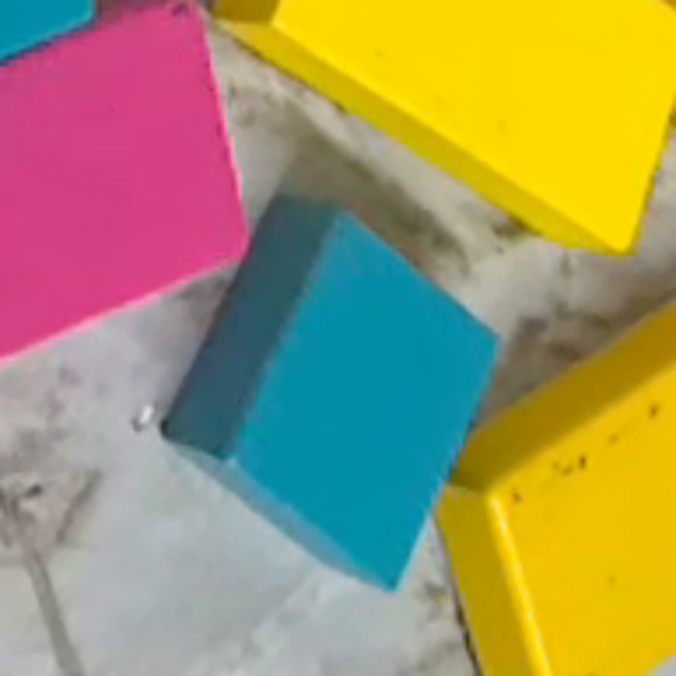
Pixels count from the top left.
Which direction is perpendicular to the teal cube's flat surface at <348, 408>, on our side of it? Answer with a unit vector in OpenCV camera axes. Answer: [0.53, 0.12, -0.84]
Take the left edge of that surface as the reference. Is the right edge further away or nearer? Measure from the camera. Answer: further away
